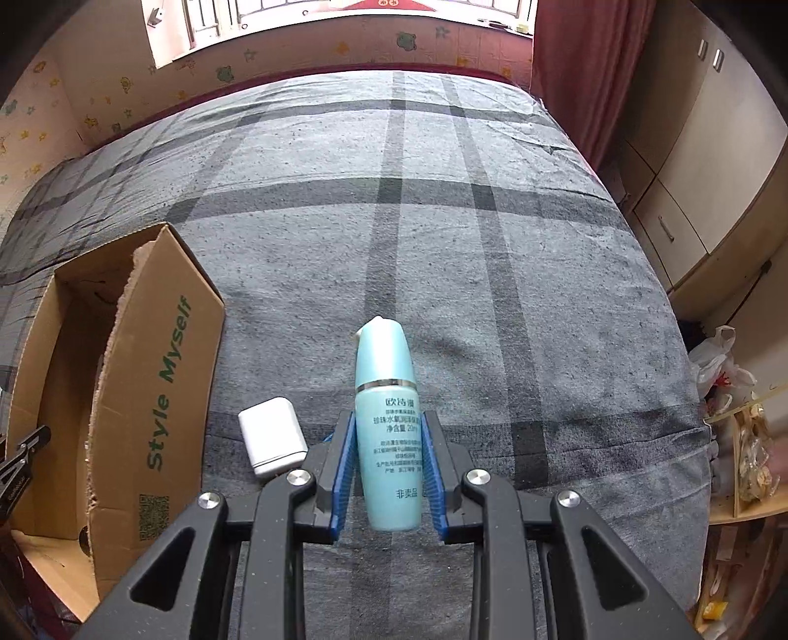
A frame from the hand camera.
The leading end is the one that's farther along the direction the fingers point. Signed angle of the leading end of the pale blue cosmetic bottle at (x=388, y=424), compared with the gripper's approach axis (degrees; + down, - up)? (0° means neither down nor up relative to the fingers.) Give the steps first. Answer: Ends: upper (x=381, y=316); lower (x=397, y=532)
Axis, lower to upper (right, down, forward): [-0.08, -0.84, 0.54]
Fingers: [-0.02, -0.19, 0.98]
Result: -47
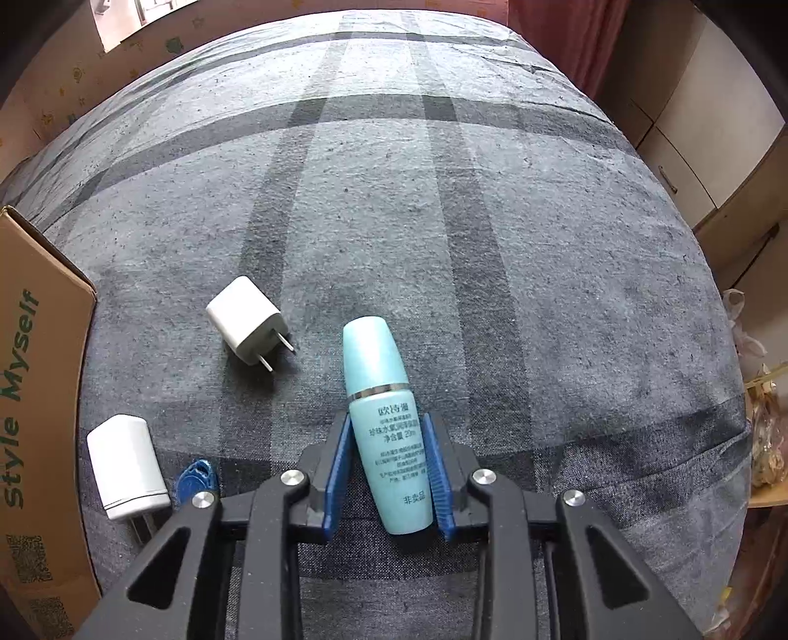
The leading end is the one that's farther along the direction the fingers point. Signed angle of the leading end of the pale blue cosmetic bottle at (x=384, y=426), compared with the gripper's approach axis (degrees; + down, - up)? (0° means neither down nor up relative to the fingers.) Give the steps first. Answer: Ends: upper (x=360, y=317); lower (x=410, y=533)
Axis, lower to upper (right, down, forward): [-0.23, -0.89, 0.40]
Fingers: [-0.02, -0.19, 0.98]
Result: -55
